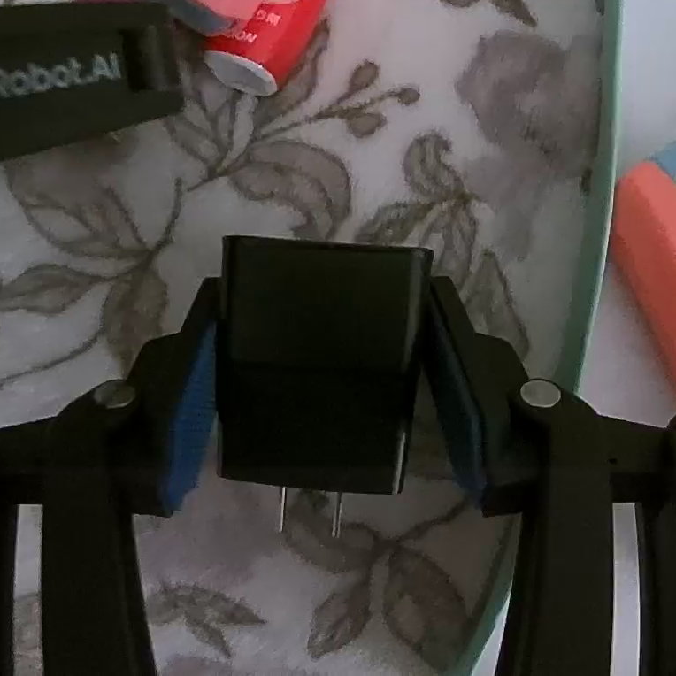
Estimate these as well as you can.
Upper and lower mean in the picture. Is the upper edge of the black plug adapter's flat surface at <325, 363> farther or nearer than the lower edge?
nearer
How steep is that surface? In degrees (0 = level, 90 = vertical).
9 degrees
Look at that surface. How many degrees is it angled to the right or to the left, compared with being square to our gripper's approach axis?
5 degrees left
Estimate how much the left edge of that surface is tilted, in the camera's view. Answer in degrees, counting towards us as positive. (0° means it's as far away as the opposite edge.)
-4
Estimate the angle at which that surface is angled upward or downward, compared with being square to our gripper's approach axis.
26 degrees up
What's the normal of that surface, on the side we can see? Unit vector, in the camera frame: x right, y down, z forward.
[-0.05, 0.14, -0.99]
